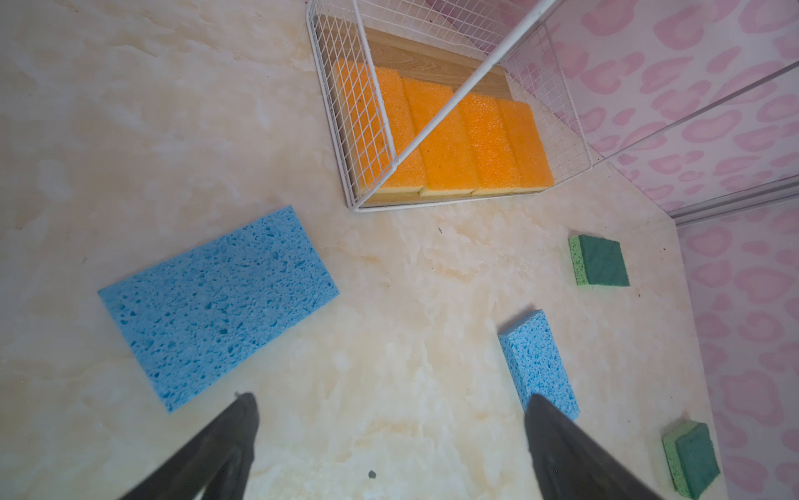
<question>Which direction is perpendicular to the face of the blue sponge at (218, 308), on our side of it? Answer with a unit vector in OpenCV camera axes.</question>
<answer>x=0.51, y=-0.24, z=-0.83</answer>
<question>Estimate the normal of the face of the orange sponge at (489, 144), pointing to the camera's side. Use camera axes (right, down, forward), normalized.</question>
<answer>x=0.50, y=-0.23, z=-0.84</answer>
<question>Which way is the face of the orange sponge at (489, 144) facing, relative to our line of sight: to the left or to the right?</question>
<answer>to the right</answer>
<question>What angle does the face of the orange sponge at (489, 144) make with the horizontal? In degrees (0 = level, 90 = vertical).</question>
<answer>1°</answer>
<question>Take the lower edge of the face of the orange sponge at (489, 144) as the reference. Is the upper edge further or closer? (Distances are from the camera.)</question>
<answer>further</answer>
